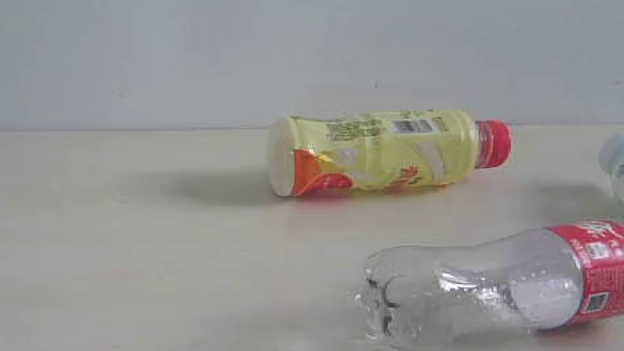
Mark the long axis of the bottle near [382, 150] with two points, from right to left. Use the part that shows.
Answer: [510, 143] and [267, 157]
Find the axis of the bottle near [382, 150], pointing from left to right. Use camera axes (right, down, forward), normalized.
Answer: (0.94, -0.04, 0.34)
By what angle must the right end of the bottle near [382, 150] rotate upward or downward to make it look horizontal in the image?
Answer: Turn it 3 degrees down
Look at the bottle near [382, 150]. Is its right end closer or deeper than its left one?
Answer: Deeper
